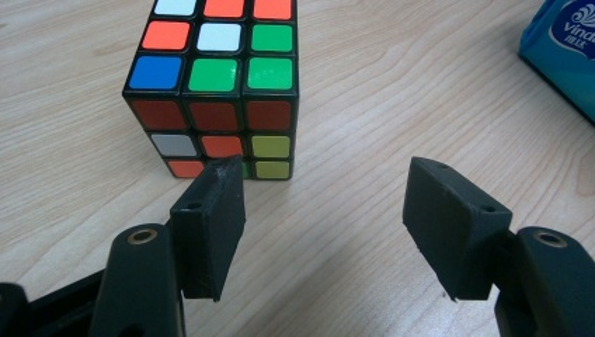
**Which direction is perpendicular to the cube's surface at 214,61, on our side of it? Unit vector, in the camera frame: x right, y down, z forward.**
(0.06, -0.48, -0.88)

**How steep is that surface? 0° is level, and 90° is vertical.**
1 deg

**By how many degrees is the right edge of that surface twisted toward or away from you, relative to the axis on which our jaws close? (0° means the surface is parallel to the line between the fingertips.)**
3 deg away from me

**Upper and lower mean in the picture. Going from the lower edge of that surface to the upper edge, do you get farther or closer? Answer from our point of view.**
farther

